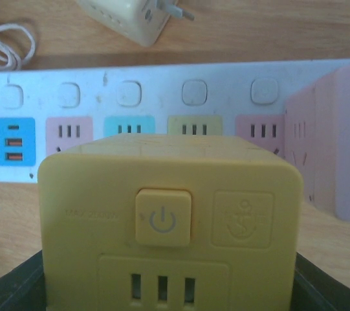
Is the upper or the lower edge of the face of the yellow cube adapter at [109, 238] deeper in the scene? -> the lower edge
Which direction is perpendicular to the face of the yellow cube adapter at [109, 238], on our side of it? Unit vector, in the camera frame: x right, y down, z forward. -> (-0.04, 0.18, -0.98)
